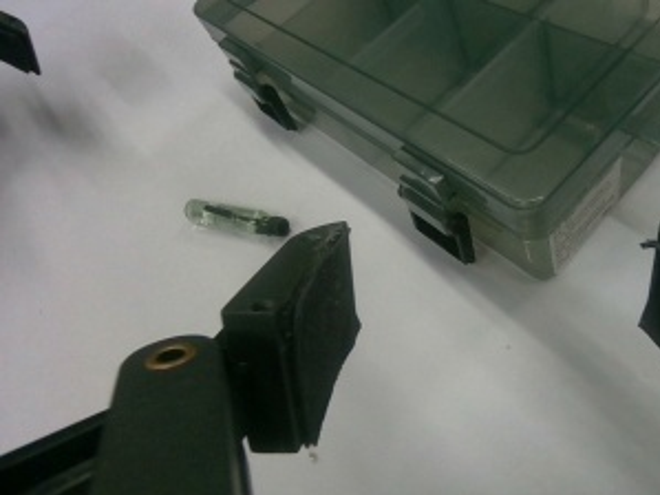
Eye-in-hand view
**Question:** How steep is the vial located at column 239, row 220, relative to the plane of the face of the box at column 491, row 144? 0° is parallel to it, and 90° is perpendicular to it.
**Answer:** 2 degrees.

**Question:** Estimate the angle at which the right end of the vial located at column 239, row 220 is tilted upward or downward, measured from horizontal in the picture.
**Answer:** 10 degrees down.

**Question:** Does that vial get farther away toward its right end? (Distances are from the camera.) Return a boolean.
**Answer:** False

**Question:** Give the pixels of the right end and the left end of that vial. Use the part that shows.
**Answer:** column 290, row 229 and column 183, row 211

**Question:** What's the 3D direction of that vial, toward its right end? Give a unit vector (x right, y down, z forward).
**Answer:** (0.79, 0.14, -0.60)

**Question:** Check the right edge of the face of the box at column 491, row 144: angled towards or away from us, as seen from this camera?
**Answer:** Towards.

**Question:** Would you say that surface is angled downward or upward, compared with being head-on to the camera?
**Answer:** Up.

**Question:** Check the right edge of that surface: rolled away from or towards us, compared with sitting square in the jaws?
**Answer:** Towards.

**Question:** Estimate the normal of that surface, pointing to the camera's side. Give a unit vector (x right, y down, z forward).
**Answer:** (-0.42, -0.56, -0.72)

